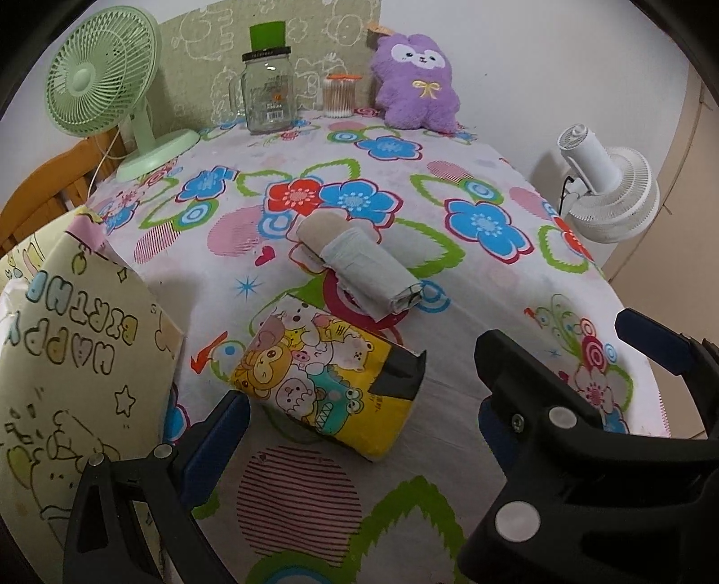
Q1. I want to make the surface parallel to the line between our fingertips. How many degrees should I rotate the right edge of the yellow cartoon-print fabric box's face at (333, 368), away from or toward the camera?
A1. turn it 1° toward the camera

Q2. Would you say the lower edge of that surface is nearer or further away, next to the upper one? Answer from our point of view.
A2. nearer

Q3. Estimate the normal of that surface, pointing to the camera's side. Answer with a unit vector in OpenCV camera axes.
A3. (0.02, -0.65, -0.76)

